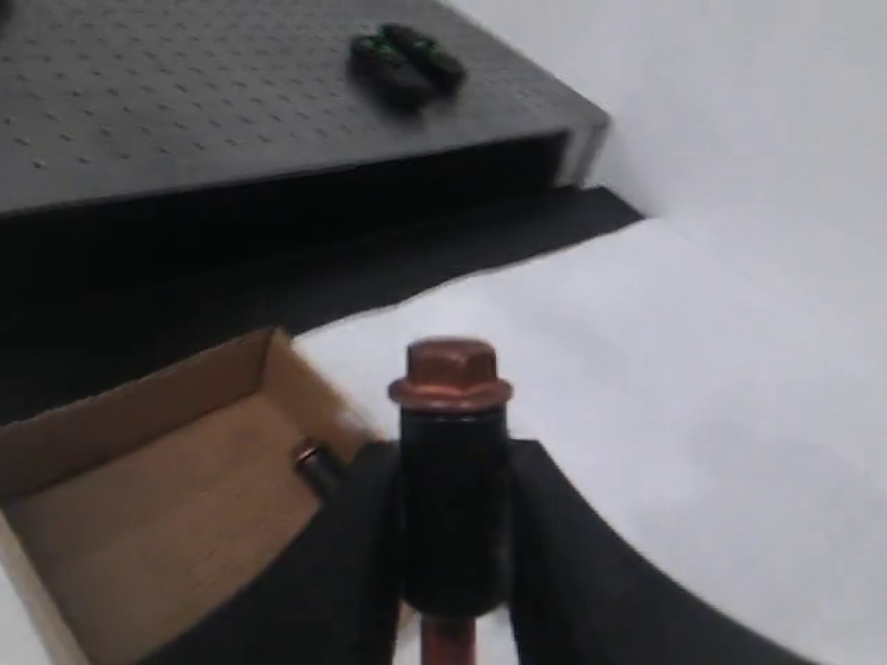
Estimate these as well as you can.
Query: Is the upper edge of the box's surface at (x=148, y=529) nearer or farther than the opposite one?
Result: Farther
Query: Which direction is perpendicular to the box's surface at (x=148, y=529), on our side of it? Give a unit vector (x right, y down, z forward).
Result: [0.27, -0.61, -0.74]
